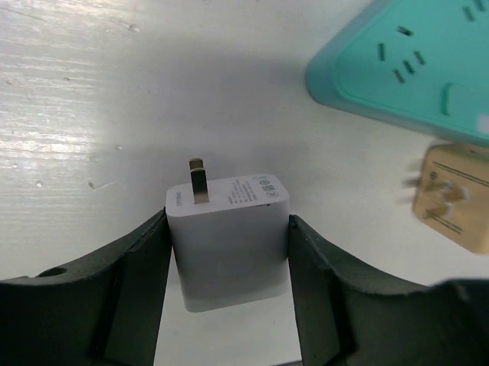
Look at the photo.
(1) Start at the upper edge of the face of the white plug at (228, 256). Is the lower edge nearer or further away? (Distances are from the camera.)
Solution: Further away
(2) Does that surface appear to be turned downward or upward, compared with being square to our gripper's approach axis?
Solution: Upward
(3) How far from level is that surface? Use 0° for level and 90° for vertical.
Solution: 7 degrees
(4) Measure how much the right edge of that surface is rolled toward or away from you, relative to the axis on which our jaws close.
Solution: Away from me by 11 degrees
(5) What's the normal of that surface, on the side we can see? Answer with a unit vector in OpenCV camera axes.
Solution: [0.18, 0.40, -0.90]
